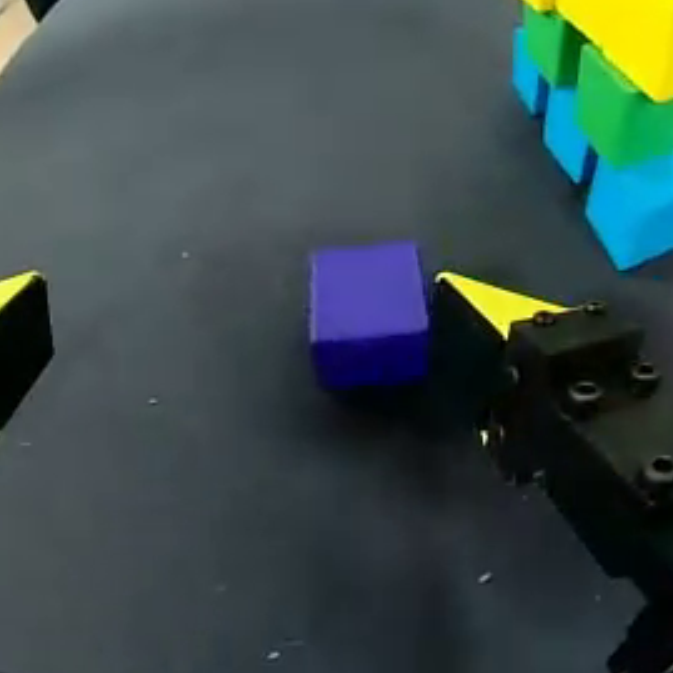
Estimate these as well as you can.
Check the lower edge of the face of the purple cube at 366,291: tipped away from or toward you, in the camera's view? toward
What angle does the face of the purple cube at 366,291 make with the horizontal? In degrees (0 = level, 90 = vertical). 0°
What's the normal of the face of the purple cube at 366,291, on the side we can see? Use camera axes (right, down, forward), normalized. x=-0.10, y=-0.50, z=-0.86
